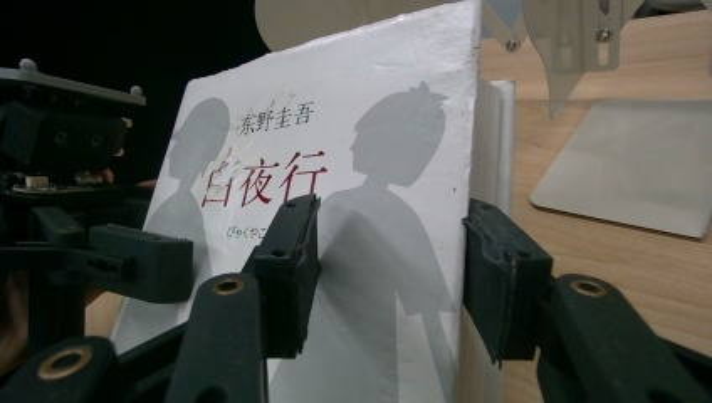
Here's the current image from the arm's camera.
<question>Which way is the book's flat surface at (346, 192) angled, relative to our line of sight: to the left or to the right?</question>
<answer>Left</answer>
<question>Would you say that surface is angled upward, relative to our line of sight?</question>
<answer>Yes</answer>
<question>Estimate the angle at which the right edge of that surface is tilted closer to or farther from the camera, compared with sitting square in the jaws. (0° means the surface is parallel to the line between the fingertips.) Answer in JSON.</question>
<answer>{"direction": "closer", "degrees": 30}</answer>
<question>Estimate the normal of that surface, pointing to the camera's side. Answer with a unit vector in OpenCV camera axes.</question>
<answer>x=-0.49, y=-0.33, z=-0.81</answer>
